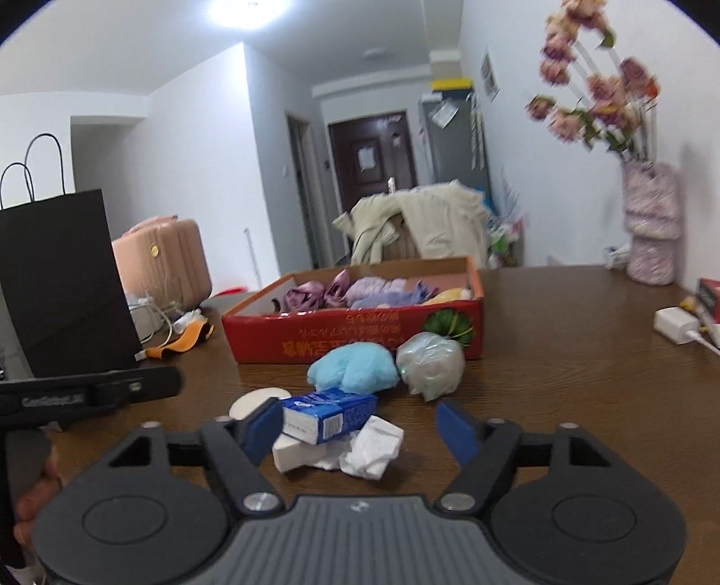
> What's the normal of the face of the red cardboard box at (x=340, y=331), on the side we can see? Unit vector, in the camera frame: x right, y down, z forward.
(-0.24, 0.36, -0.90)
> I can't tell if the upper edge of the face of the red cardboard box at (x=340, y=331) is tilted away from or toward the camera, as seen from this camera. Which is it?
Toward.
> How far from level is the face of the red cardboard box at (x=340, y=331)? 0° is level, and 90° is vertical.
87 degrees.
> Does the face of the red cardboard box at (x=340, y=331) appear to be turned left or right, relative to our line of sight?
Left.
